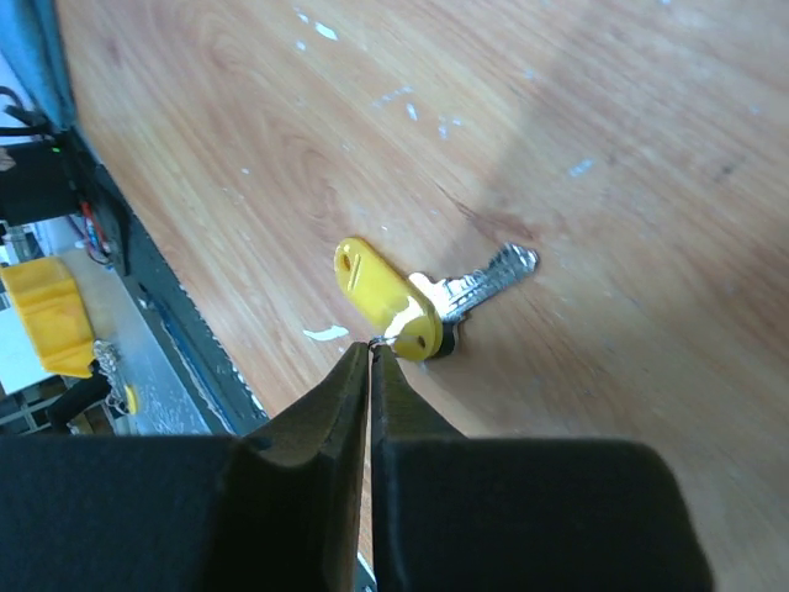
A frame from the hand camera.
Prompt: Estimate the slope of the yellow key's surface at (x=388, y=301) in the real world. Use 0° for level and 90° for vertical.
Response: 4°

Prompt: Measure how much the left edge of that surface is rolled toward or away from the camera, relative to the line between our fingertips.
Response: away by 48°

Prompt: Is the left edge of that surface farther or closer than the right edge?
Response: farther

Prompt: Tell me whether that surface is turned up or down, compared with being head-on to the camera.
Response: down

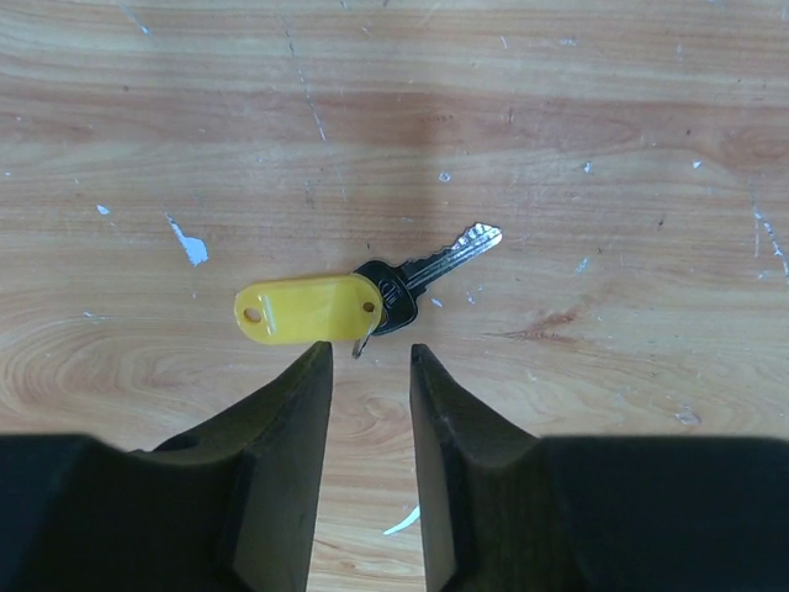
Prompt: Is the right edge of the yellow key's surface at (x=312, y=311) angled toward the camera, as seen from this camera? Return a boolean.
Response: true

